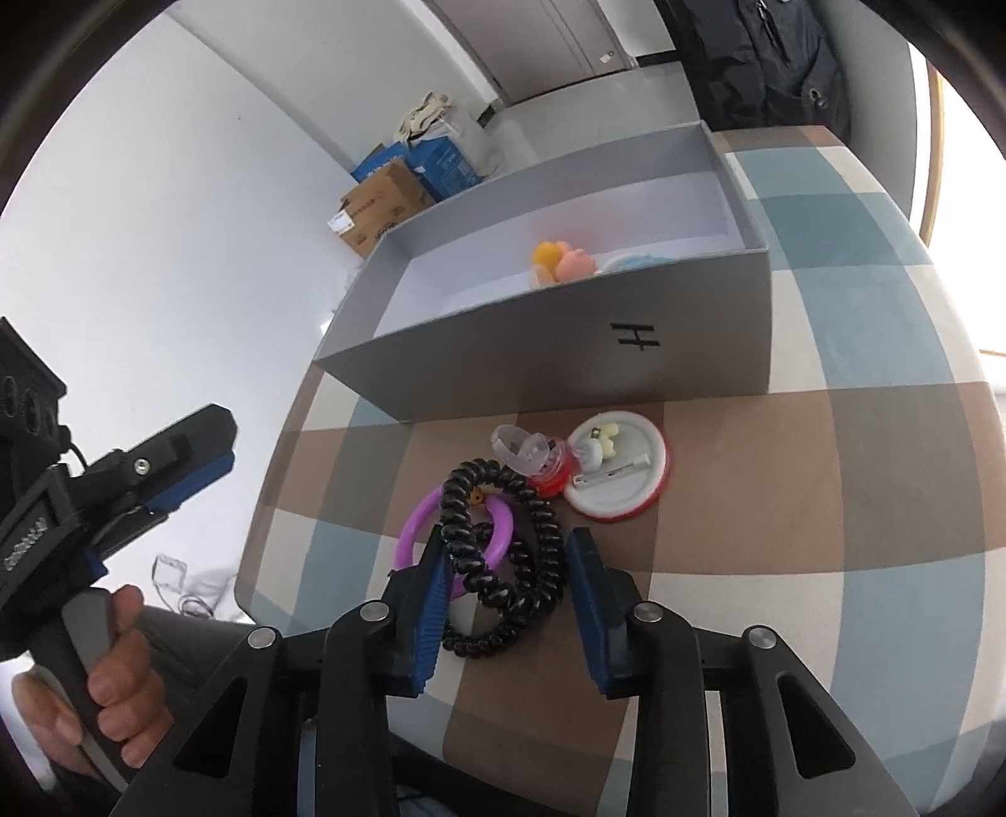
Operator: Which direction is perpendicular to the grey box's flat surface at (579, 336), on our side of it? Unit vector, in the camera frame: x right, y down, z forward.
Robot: (-0.20, 0.87, -0.45)
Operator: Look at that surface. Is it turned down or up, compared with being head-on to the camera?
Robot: down
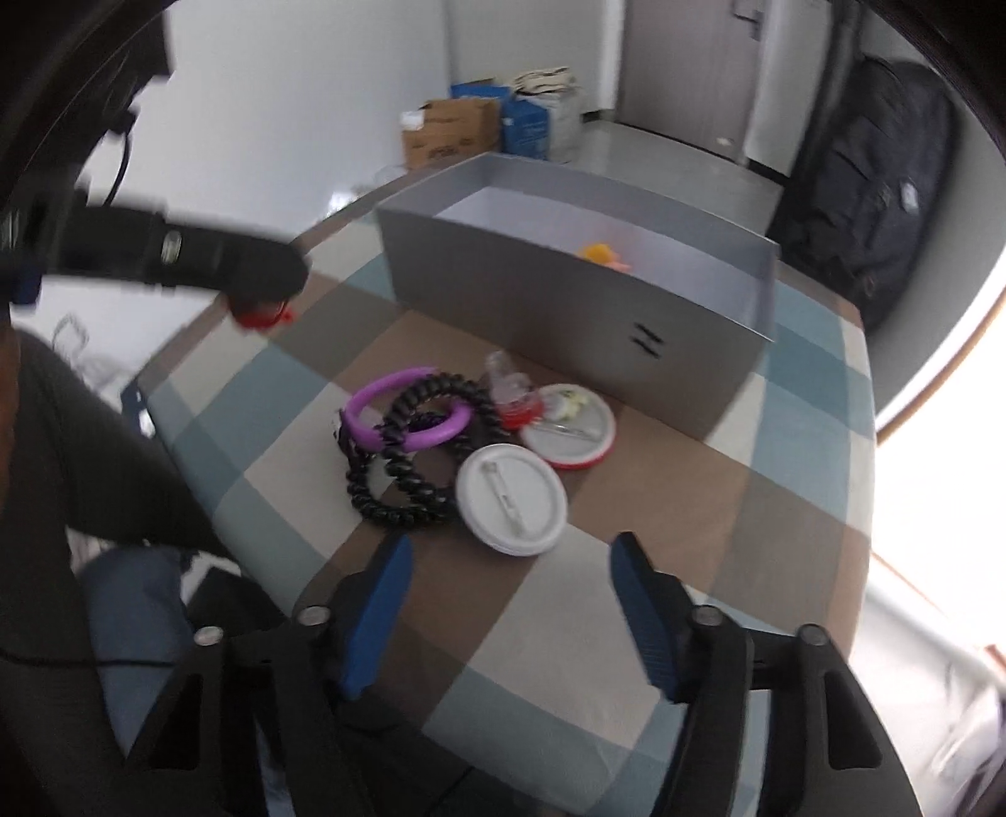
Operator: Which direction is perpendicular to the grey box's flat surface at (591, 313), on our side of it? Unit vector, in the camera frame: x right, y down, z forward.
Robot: (-0.54, 0.69, -0.49)
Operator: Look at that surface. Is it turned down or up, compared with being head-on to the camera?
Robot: down
